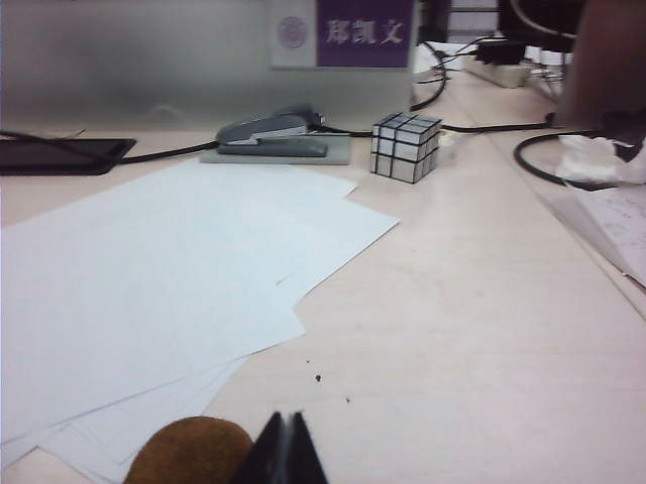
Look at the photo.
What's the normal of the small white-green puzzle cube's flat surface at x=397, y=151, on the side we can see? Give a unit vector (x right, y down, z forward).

[-0.57, 0.43, -0.71]

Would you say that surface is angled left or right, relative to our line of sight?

Left.

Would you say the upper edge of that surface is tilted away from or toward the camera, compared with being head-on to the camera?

Toward.

